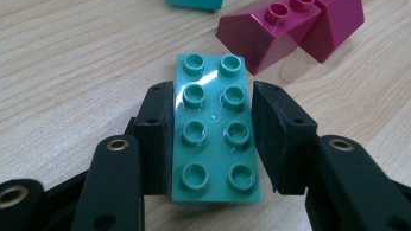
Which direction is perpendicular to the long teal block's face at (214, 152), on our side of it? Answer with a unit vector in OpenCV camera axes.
[0.13, -0.46, -0.88]
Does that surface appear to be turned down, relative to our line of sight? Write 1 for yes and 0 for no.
0
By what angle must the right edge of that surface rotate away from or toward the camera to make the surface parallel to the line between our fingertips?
turn it 4° toward the camera
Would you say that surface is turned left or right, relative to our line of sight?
right
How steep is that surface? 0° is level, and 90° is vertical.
3°
